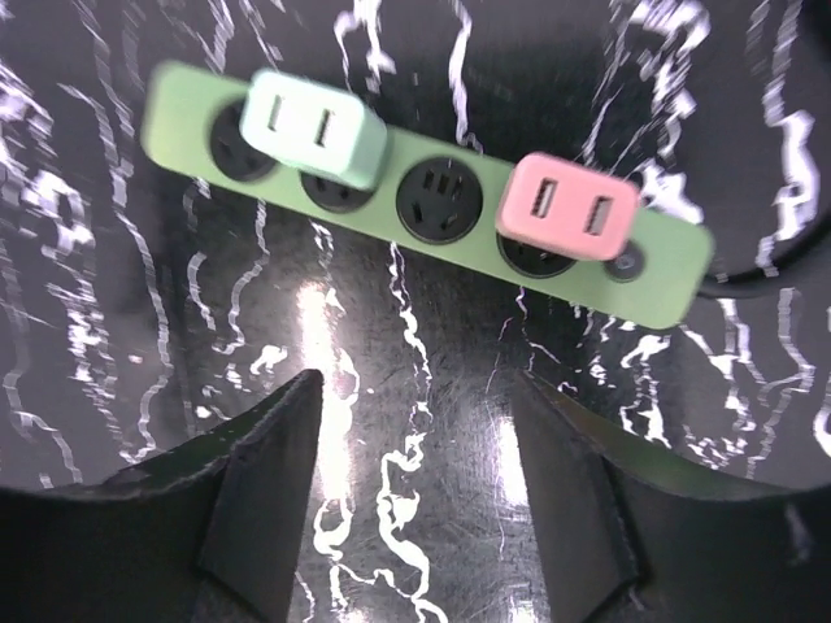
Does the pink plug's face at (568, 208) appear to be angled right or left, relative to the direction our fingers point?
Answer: Left
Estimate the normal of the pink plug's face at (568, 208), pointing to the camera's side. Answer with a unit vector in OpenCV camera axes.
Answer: [-0.12, 0.13, -0.98]
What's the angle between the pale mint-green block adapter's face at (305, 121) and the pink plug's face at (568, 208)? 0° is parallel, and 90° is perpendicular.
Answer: 3°
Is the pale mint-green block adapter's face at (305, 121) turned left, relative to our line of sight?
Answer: Yes
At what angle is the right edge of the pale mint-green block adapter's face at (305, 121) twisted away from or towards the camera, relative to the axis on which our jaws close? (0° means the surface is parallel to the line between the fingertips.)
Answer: Towards the camera by 8°
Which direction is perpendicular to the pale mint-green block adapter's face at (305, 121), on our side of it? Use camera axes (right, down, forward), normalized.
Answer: [-0.15, 0.09, -0.98]
